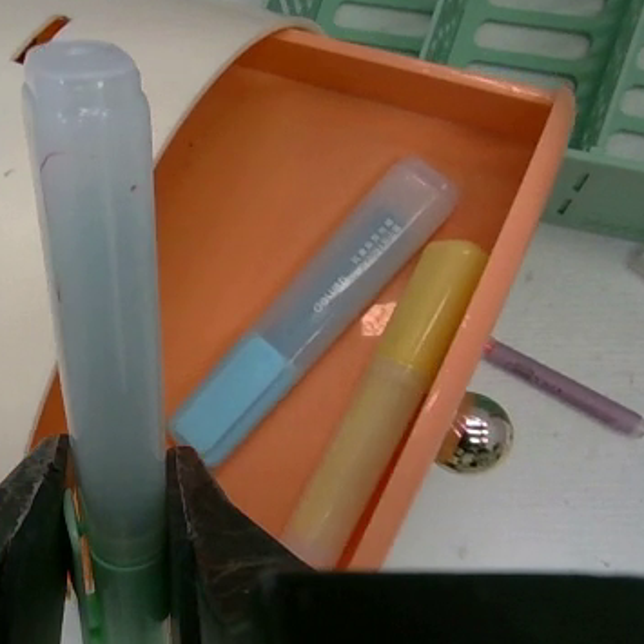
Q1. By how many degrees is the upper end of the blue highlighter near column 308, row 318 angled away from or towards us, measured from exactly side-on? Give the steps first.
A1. Ends: upper column 434, row 170; lower column 193, row 453
Axis, lower to upper (right, down, forward): x=0.64, y=-0.76, z=0.10
Result: 6 degrees away.

